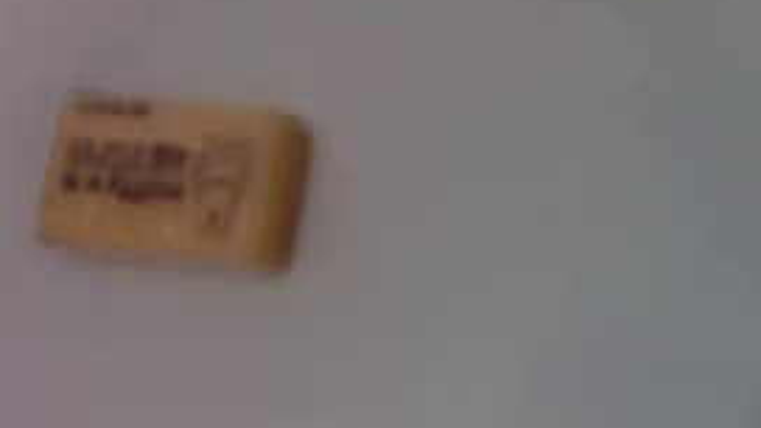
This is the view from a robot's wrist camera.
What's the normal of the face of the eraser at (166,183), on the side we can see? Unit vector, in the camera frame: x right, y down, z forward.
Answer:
x=-0.31, y=-0.20, z=-0.93
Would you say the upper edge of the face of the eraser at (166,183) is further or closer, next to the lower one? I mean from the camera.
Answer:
further
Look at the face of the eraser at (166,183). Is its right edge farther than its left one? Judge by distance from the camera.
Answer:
no
